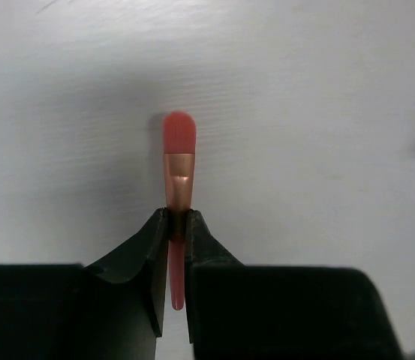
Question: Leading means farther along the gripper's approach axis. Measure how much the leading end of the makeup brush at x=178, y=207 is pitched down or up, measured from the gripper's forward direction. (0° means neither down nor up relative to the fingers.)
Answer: Up by 59 degrees

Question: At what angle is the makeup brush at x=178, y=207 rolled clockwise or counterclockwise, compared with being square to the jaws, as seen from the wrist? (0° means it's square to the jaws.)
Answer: Clockwise by 2 degrees

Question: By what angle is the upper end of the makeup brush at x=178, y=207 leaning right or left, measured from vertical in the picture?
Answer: Right by 1 degree

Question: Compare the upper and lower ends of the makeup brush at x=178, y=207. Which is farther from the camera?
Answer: Lower

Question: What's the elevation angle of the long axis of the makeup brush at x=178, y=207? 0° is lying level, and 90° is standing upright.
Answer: 4 degrees

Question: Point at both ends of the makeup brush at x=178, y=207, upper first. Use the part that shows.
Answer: x=180, y=111 and x=176, y=309

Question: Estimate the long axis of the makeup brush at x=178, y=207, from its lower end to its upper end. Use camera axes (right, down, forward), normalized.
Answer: [0.05, -0.95, -0.32]

